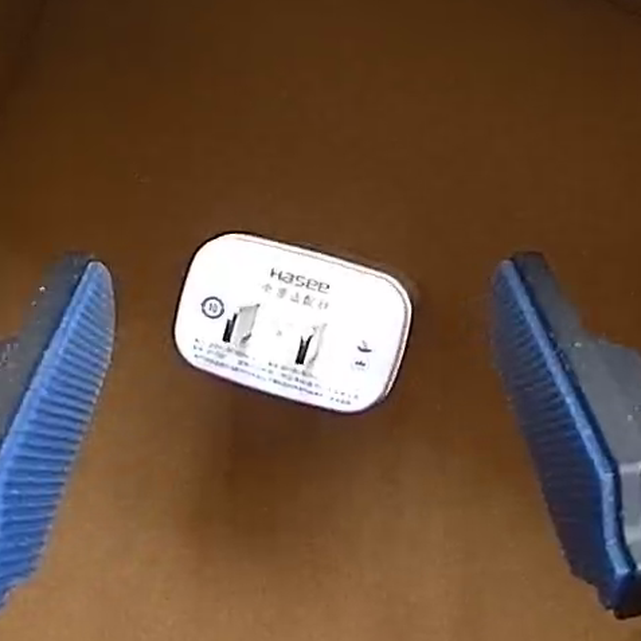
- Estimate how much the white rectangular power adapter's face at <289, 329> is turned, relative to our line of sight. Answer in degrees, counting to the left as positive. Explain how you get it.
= Normal (right, down, forward): [-0.16, 0.09, -0.98]
Result: 11
